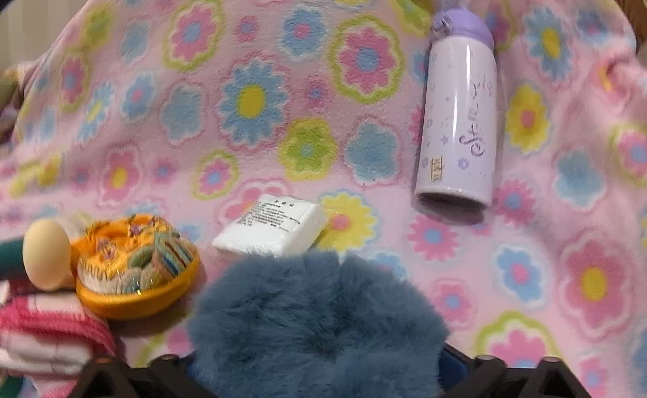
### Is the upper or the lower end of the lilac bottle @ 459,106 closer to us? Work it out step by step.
Ends: upper 458,7; lower 450,207
Axis, lower to upper (right, down, forward): [0.17, -0.98, 0.14]
Result: the lower end

